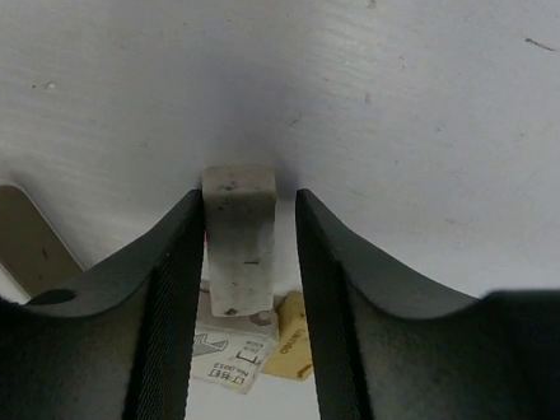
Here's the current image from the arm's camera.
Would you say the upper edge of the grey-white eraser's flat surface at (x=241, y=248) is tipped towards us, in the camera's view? Yes
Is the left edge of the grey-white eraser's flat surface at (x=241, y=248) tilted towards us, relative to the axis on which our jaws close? Yes
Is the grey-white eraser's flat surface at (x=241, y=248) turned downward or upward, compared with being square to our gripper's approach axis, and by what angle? Up by 21°
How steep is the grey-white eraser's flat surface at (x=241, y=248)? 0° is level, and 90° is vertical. 5°
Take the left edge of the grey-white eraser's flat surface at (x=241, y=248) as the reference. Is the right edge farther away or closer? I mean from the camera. Farther away
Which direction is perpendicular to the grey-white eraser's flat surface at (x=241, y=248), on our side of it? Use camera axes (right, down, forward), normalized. [0.19, 0.62, -0.76]
